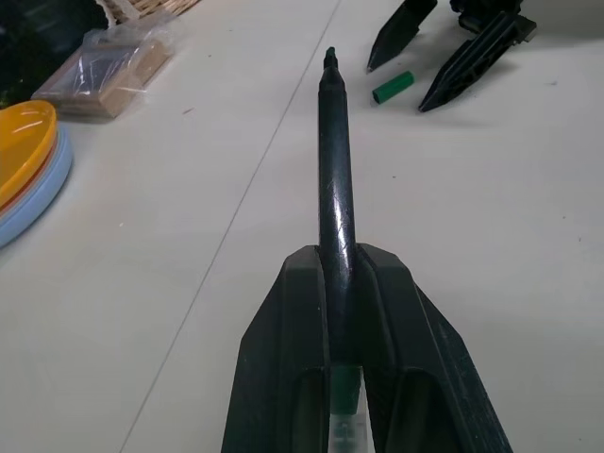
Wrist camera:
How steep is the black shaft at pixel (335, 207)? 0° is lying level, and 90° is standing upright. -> 7 degrees
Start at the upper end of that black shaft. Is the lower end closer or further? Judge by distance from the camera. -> closer
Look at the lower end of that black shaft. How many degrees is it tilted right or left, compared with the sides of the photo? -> 2 degrees right
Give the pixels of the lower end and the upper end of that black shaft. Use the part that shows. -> (341, 361) and (329, 48)
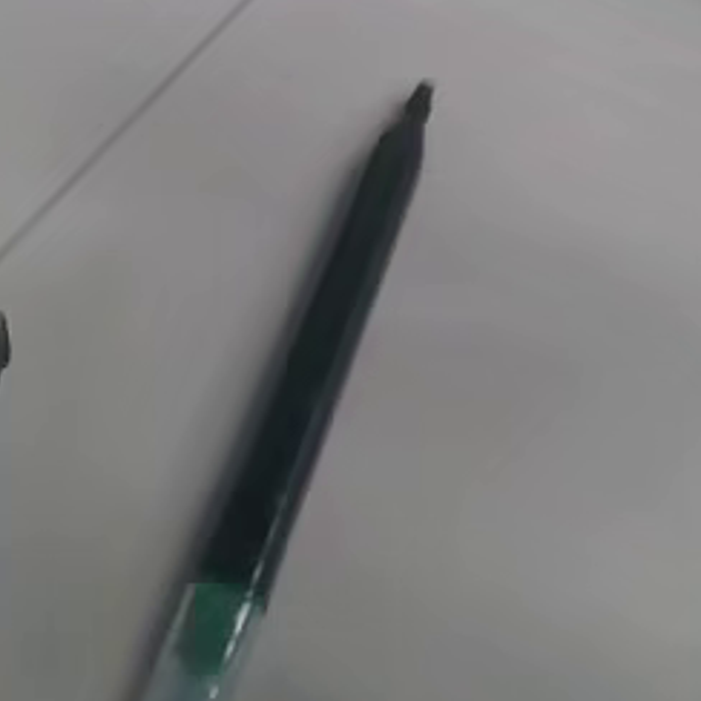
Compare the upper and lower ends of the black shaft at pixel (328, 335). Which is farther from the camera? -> the upper end
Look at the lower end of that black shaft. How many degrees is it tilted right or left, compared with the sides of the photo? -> 22 degrees left
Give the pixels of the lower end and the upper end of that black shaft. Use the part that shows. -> (224, 590) and (429, 84)
